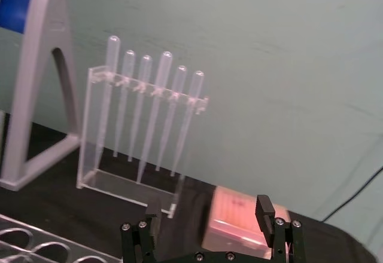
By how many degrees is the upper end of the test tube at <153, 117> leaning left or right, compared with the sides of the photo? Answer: 12° right.
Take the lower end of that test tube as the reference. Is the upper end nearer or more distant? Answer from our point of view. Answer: Nearer.
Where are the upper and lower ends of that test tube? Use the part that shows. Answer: <167, 51> and <138, 183>
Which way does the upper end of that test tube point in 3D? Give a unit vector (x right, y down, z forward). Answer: [0.26, -0.86, -0.43]
